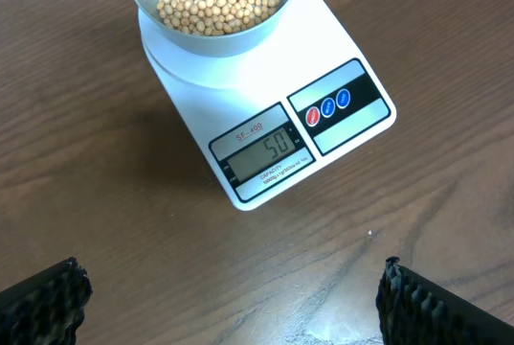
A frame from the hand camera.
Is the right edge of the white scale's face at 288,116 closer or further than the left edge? Further.
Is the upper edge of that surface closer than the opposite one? No.
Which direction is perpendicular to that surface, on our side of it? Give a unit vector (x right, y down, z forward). x=0.08, y=-0.08, z=-0.99
